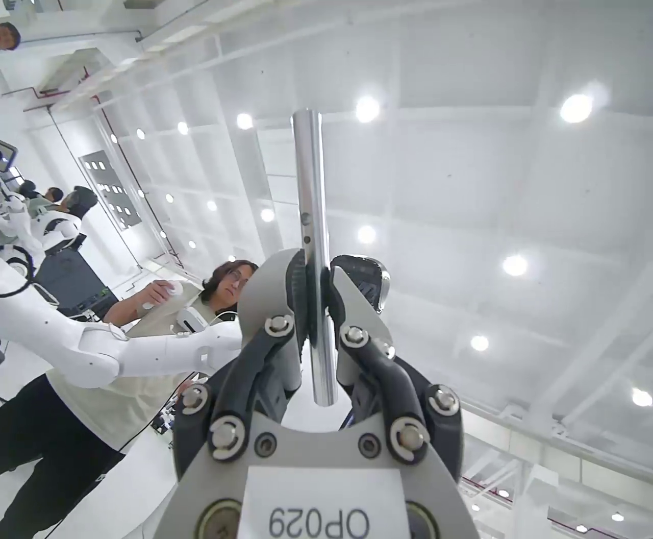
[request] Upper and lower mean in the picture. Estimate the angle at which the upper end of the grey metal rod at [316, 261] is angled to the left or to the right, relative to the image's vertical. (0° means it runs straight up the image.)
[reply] 4 degrees to the left
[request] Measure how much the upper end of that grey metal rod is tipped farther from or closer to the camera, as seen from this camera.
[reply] 8 degrees closer to the camera
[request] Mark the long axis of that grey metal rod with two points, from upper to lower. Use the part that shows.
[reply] [306, 109] and [325, 406]
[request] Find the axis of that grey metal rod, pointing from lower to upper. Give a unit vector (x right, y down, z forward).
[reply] (-0.06, -0.99, -0.13)
